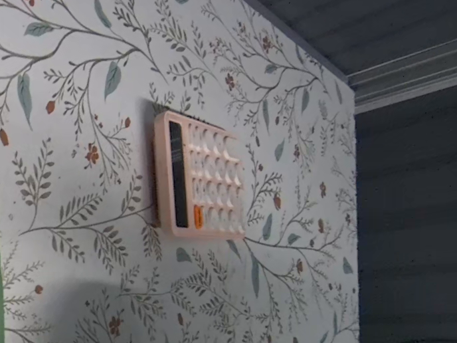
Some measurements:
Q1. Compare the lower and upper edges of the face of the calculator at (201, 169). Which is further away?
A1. The upper edge.

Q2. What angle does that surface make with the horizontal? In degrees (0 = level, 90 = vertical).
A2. 3 degrees.

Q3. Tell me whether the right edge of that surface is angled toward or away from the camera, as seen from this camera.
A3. Away from the camera.

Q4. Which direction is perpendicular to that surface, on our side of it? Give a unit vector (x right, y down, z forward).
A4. (0.93, -0.18, -0.32)

